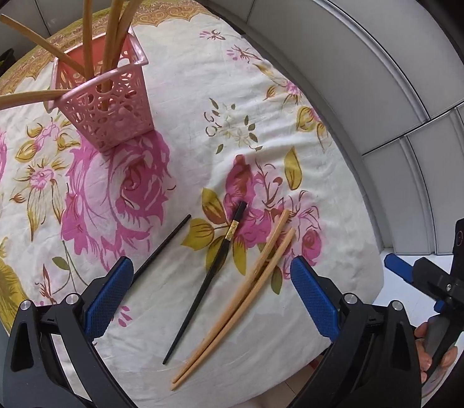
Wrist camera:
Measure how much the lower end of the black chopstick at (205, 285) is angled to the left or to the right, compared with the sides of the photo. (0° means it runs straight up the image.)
Left by 27 degrees.

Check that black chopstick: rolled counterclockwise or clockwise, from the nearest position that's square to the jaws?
CW.

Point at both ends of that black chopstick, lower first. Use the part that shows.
(162, 364) and (245, 202)

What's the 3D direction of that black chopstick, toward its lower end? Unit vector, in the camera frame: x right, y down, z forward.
[-0.41, 0.88, -0.23]

